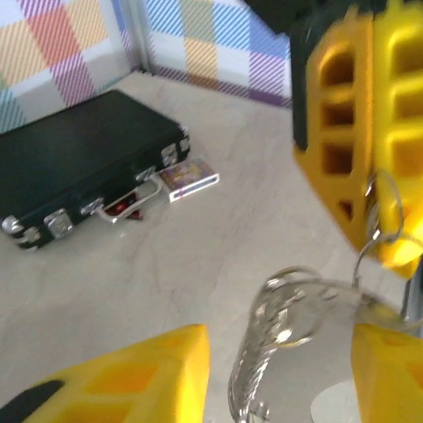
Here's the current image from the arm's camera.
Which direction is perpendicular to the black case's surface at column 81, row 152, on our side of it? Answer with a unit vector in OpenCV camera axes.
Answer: [-0.07, -0.68, -0.73]
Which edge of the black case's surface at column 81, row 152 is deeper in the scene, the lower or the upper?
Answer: the upper edge
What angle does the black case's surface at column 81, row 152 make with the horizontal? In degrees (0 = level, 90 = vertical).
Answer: 1°
